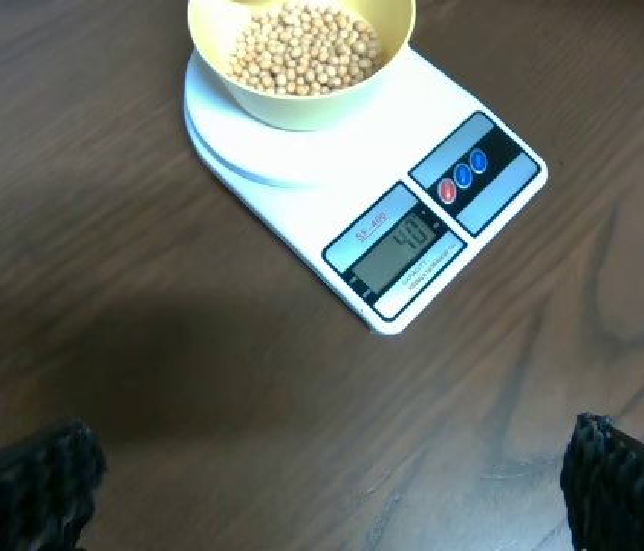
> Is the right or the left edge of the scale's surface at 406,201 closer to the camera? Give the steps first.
Normal (right, down, forward): (0.08, -0.26, -0.96)
Result: Left
